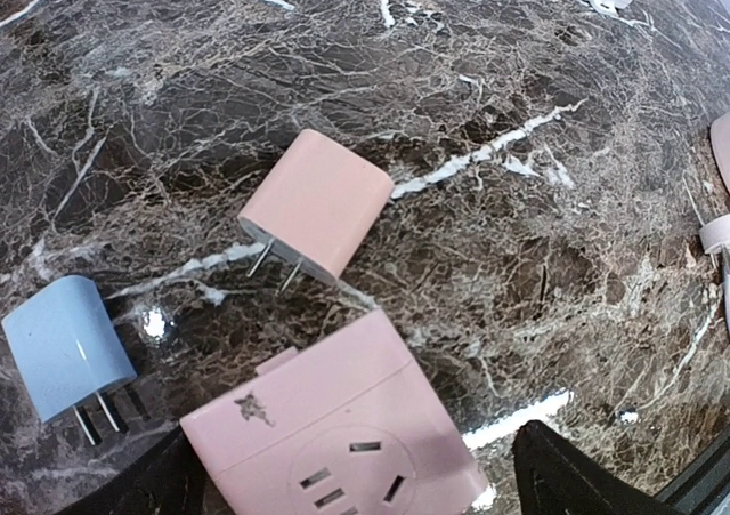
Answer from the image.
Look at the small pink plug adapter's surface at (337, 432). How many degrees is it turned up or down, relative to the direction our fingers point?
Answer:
39 degrees up
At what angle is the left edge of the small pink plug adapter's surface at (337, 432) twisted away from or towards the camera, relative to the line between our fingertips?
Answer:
10 degrees towards
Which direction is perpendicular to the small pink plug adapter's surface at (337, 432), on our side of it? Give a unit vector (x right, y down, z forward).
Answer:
x=0.17, y=-0.23, z=-0.96
